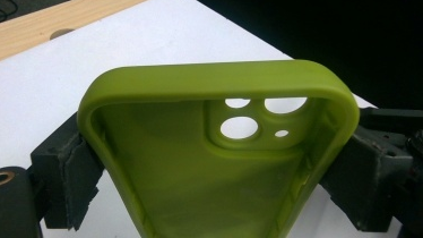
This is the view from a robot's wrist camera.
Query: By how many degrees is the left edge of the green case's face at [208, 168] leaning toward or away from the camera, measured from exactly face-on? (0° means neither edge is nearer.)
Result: 5° toward
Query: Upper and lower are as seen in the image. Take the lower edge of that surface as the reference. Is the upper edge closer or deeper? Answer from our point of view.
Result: Closer
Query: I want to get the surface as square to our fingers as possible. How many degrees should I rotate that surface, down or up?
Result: Turn it 20° up
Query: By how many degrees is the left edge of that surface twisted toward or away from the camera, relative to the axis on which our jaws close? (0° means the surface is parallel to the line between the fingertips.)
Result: 1° away
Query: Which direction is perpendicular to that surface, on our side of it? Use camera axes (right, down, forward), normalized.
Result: (0.07, 0.66, -0.75)
